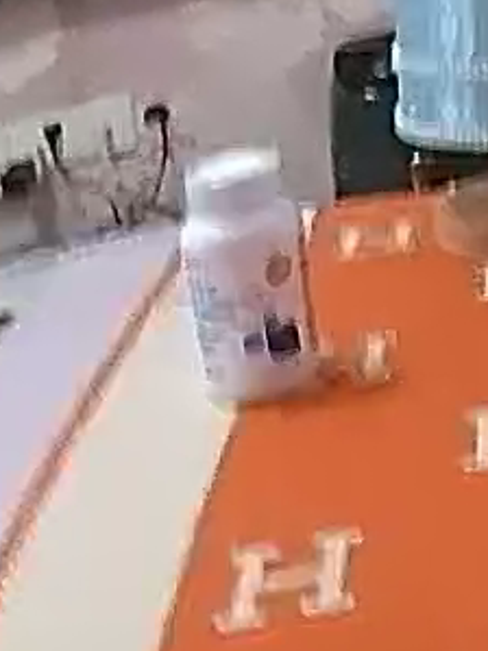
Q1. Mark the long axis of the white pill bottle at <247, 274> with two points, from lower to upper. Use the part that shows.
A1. <266, 398> and <232, 150>

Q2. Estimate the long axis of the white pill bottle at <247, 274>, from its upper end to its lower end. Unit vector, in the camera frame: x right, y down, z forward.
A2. x=0.18, y=0.95, z=0.26

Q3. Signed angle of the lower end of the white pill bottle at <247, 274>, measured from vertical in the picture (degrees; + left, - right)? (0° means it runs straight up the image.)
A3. -8

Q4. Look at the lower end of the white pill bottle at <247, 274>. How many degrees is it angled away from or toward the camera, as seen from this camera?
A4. 13 degrees away

